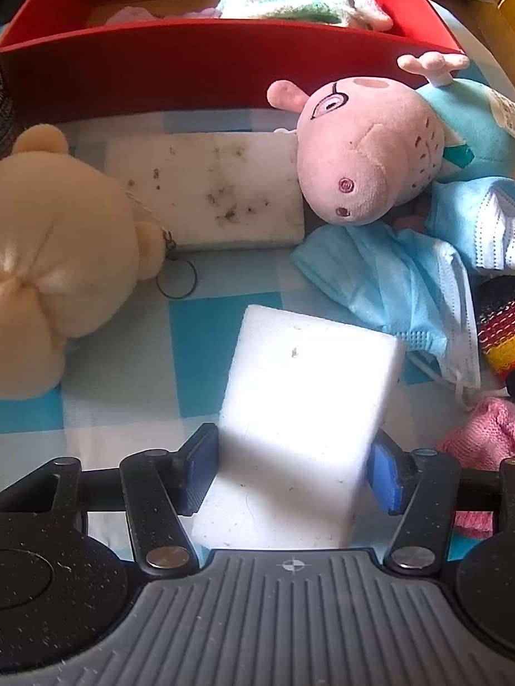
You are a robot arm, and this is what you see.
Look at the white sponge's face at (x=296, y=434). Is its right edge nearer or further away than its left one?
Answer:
Nearer
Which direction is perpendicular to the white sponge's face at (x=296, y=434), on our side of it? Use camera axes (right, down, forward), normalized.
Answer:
(-0.42, -0.11, -0.90)
